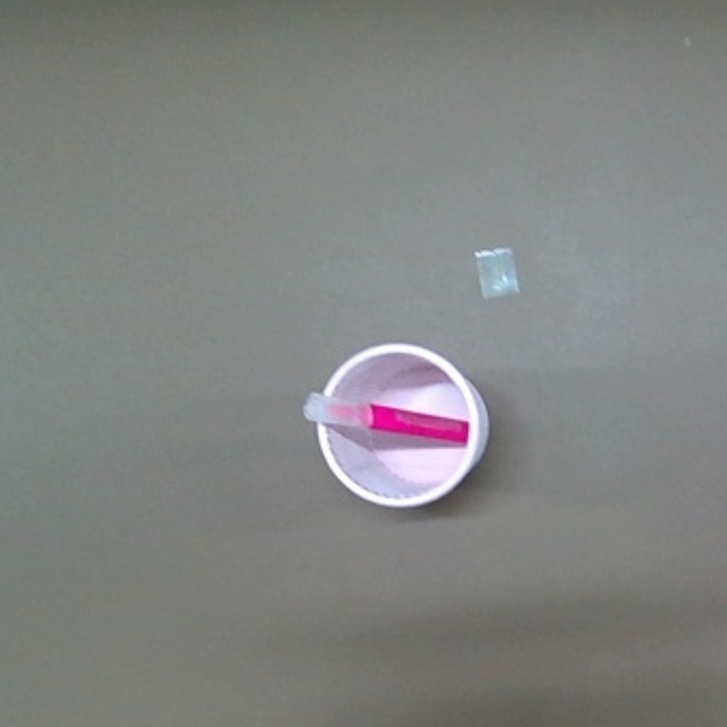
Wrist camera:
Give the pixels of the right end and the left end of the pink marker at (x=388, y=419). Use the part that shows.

(x=468, y=432) and (x=304, y=407)

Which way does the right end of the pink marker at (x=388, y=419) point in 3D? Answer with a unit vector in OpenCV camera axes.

x=0.85, y=0.16, z=0.50

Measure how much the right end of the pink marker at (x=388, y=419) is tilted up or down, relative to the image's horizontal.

Down by 9°.

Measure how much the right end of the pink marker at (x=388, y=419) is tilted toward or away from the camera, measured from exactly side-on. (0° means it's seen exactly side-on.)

Away from the camera by 32°.

